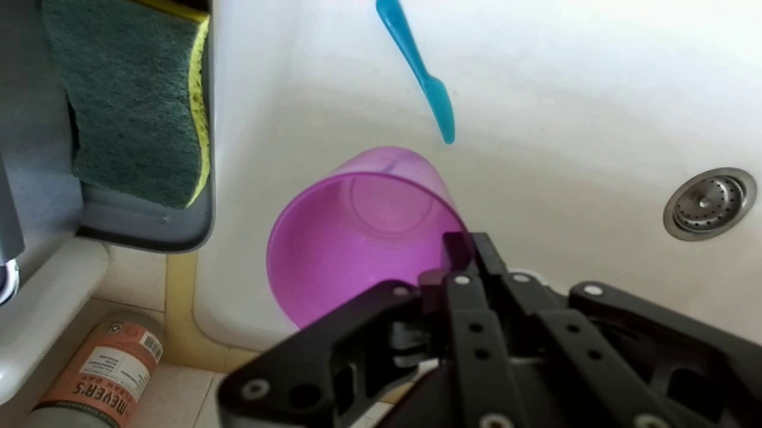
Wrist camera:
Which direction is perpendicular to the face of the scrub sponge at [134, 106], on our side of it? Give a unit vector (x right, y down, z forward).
x=-0.04, y=0.55, z=-0.83

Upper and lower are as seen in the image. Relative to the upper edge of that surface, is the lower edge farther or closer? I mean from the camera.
Farther.

